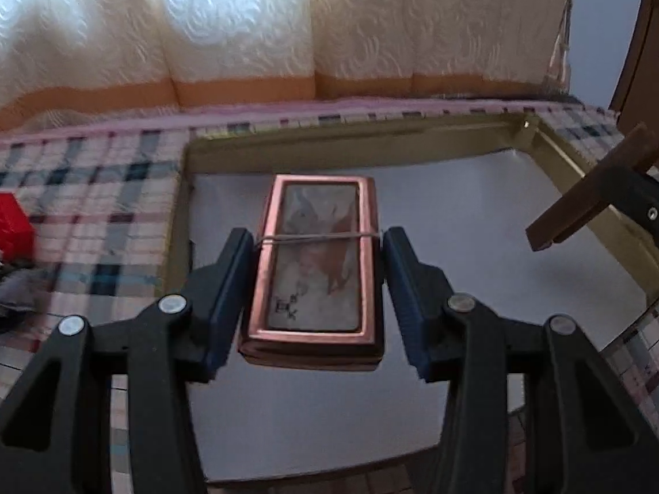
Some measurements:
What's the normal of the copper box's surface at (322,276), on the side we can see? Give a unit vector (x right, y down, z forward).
[0.00, -0.57, -0.82]
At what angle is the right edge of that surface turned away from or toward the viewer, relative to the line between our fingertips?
Toward by 2°.
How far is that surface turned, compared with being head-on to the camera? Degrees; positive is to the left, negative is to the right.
1
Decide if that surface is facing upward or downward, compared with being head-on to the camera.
Up.
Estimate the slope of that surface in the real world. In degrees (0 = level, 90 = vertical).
2°.
